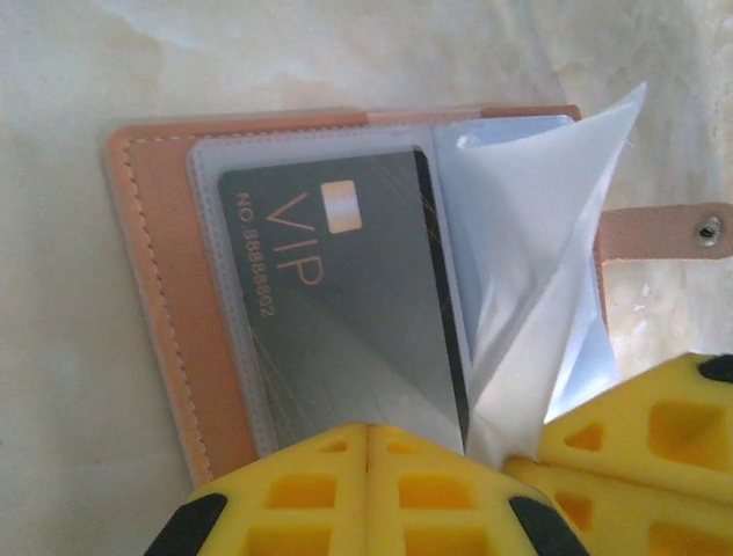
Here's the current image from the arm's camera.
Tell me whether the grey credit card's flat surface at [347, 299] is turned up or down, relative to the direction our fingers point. up
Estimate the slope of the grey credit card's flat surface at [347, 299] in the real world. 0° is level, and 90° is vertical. 2°
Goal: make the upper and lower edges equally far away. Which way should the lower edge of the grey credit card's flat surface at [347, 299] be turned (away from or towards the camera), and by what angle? turn it towards the camera by 4°
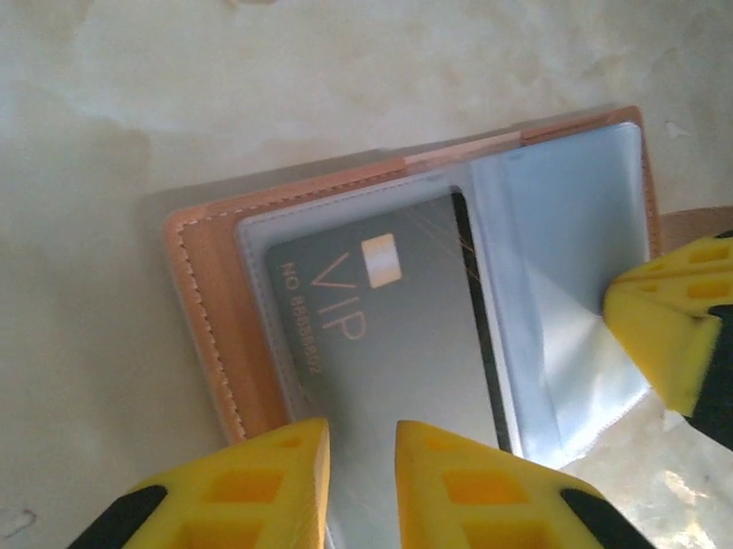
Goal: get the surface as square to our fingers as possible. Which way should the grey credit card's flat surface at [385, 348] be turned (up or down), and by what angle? turn it down by 21°
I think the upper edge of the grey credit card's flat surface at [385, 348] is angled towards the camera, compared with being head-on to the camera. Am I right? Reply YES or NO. YES
